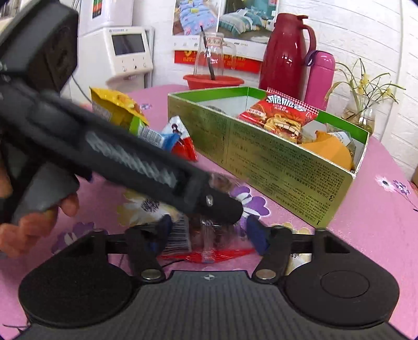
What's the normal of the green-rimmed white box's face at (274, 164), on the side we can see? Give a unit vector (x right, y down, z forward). x=-0.75, y=0.36, z=-0.56
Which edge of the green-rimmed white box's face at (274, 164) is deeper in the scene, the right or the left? left
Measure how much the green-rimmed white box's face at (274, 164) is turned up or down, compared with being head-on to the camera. 23 deg down
